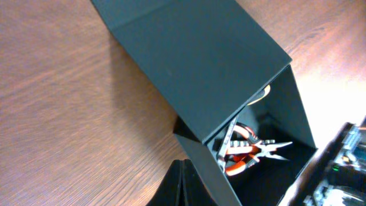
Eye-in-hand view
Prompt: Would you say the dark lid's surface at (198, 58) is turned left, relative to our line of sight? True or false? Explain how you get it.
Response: Normal (right, down, forward): [0.22, -0.33, -0.92]
Result: False.

